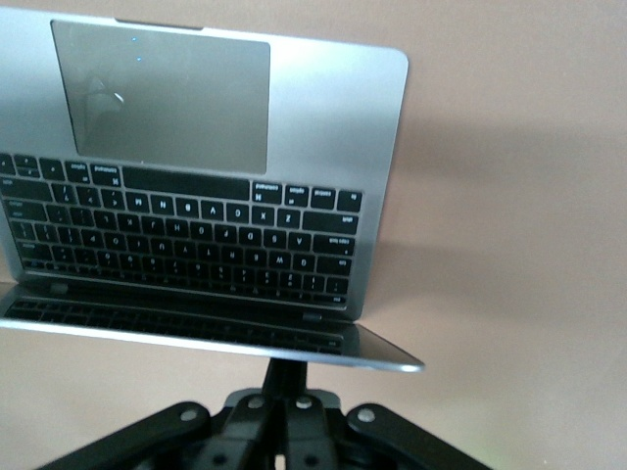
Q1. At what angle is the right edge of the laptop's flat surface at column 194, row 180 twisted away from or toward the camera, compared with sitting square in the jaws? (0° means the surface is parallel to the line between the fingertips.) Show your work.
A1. Normal (right, down, forward): x=-0.07, y=0.45, z=-0.89
Line between the fingertips: x=1.00, y=-0.01, z=0.00
Result: toward the camera by 4°

